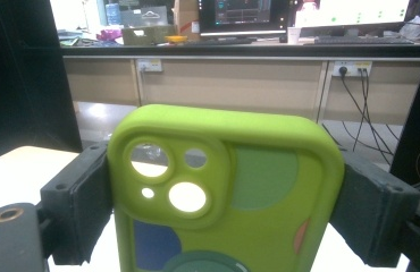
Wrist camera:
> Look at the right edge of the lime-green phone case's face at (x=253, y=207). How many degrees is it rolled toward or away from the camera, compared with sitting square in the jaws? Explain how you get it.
Normal (right, down, forward): (-0.02, 0.30, -0.95)
Line between the fingertips: (1.00, 0.01, 0.08)
Result: toward the camera by 5 degrees
